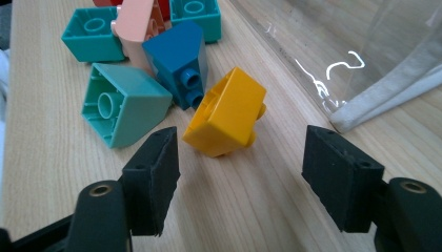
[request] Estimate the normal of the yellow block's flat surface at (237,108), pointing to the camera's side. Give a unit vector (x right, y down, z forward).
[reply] x=0.39, y=-0.28, z=-0.88
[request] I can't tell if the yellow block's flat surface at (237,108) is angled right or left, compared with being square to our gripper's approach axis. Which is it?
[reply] Right.
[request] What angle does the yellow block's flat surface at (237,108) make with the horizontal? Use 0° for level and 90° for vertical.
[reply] 29°.
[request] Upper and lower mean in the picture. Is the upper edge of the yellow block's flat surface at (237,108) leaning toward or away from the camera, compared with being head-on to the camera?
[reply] Away.
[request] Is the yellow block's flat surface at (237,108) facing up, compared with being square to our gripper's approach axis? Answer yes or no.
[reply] Yes.
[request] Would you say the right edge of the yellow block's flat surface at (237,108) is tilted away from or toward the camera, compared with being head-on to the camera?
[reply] Away.
